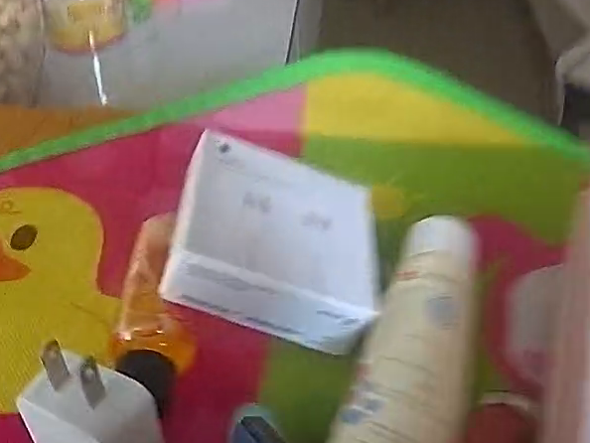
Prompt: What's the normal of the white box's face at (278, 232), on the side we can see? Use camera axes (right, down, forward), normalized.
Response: (0.39, -0.67, -0.63)

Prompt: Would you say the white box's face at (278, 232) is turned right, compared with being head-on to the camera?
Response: yes

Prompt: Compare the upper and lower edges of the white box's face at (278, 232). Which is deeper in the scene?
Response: upper

